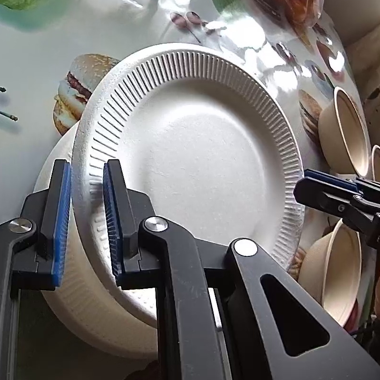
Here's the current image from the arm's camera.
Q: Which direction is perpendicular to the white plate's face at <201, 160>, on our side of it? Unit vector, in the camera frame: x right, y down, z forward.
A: x=0.60, y=-0.09, z=-0.79
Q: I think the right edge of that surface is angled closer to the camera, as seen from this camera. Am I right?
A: No.
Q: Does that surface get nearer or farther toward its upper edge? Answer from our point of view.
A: Farther.
